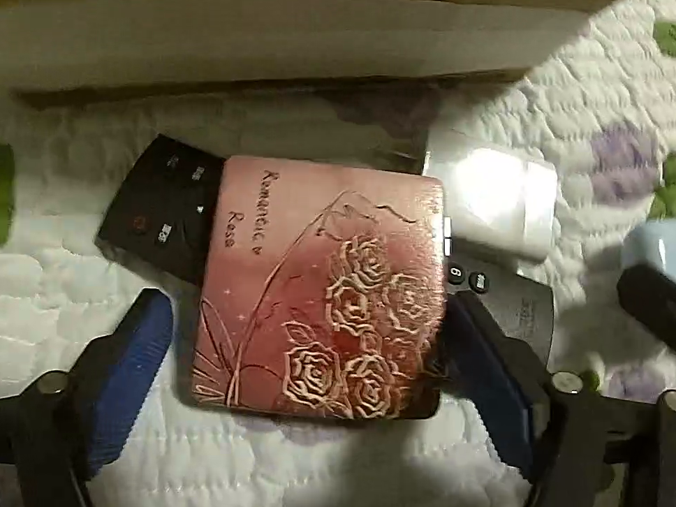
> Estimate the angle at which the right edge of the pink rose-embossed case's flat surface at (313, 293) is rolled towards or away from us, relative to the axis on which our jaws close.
1 deg away
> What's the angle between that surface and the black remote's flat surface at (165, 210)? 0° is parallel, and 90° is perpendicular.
6 deg
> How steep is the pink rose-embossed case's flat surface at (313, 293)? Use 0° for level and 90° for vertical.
10 deg
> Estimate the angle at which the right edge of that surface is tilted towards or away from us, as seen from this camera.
3 deg away
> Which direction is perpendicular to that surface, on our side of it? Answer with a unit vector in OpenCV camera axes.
(0.10, -0.16, -0.98)
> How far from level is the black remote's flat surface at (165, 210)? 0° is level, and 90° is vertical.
4 deg
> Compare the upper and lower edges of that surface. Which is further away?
Upper
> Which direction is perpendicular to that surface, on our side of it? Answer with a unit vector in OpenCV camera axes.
(0.14, -0.26, -0.95)
